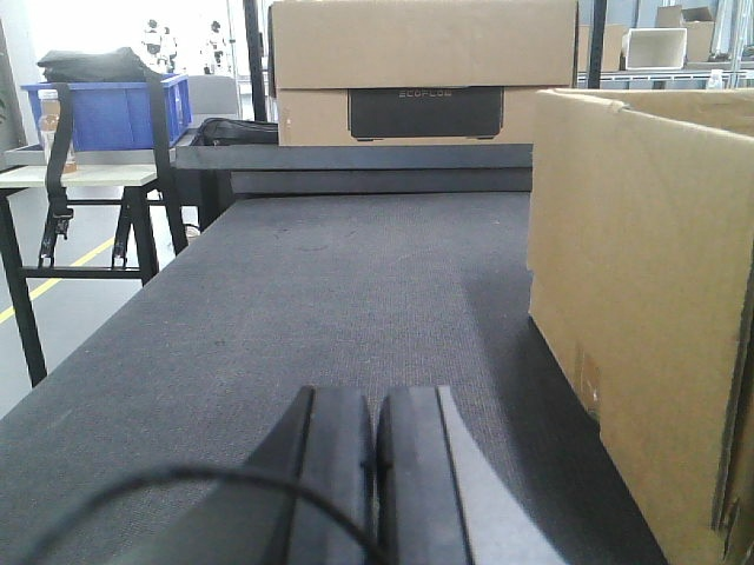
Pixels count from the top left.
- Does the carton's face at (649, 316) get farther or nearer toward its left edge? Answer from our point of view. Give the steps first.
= Normal (right, down, forward): x=-1.00, y=0.06, z=0.05
Result: Farther
